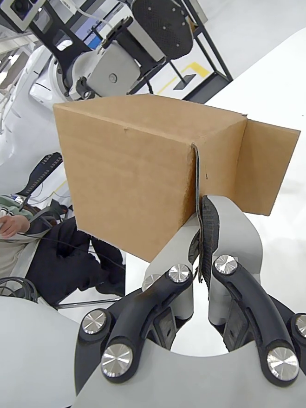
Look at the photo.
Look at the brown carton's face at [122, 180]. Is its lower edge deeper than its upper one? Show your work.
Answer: Normal (right, down, forward): x=-0.55, y=0.42, z=-0.72
Result: Yes.
